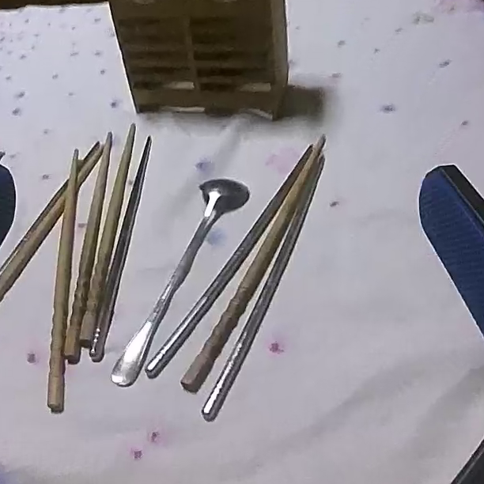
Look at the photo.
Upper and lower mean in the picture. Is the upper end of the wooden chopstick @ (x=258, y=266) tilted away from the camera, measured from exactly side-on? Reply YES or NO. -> YES
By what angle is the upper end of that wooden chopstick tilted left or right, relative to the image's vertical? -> right by 28°
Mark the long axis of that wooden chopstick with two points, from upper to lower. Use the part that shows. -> (x=322, y=135) and (x=187, y=391)
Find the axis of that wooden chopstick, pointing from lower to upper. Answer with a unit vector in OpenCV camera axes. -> x=0.39, y=-0.71, z=0.59
